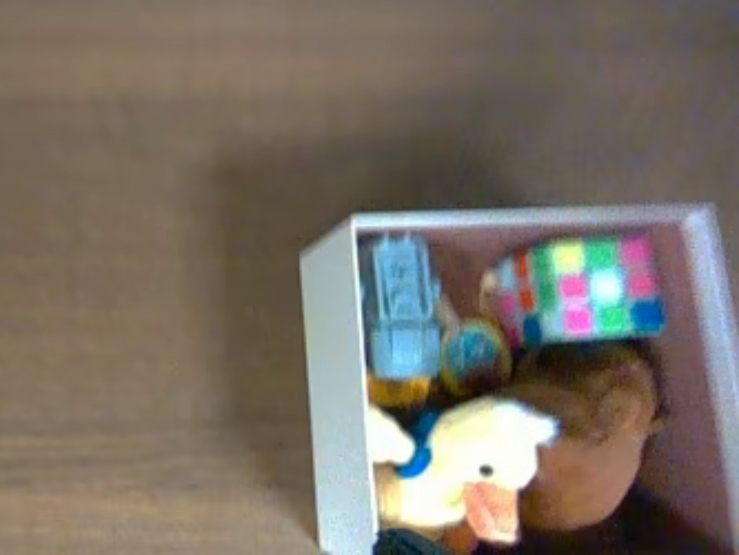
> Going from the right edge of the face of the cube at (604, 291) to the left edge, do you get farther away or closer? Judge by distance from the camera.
closer
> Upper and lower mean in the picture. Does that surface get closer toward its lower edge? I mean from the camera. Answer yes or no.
yes
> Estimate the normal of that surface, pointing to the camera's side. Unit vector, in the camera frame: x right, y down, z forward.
x=0.35, y=-0.20, z=-0.91
